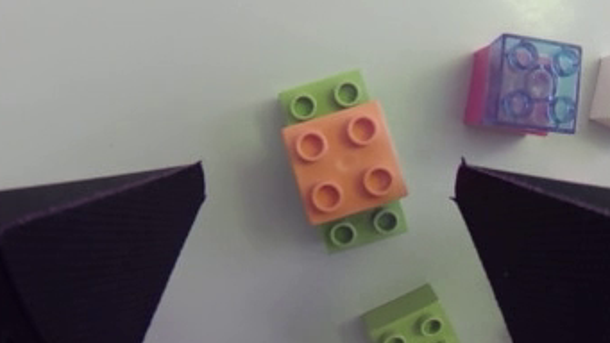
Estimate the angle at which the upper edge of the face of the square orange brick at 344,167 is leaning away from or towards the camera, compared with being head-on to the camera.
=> 7° towards the camera.
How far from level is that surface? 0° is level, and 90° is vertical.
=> 2°.
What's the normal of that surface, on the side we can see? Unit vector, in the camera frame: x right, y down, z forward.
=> x=-0.10, y=0.13, z=-0.99
